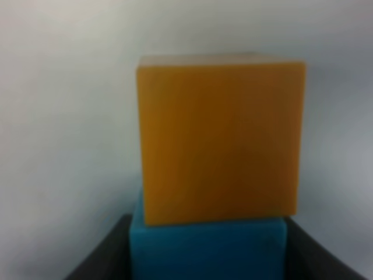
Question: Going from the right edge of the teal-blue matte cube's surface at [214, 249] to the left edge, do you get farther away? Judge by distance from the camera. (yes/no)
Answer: no

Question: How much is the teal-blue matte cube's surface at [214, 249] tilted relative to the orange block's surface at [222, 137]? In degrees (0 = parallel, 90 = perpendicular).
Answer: 1 degree

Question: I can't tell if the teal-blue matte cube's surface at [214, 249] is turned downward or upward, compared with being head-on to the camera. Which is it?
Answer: down

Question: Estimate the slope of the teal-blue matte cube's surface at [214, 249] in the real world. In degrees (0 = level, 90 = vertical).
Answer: 4 degrees

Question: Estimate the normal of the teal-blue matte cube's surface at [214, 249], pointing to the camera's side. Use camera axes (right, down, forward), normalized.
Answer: (0.08, 0.31, -0.95)

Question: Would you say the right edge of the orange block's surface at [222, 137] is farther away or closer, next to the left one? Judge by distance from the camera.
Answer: farther away

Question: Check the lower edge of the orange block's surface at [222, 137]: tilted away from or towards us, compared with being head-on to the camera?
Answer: away

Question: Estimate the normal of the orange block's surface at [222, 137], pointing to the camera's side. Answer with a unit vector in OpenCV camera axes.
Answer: (0.09, 0.32, -0.94)

